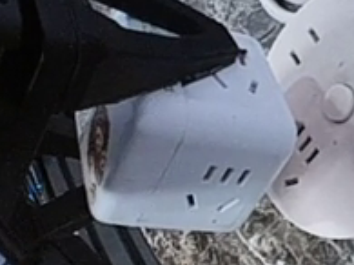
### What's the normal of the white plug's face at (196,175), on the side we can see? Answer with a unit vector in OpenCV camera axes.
[0.19, 0.72, -0.67]

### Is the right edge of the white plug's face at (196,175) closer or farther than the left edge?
Farther.

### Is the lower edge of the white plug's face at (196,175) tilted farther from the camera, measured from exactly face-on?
Yes.

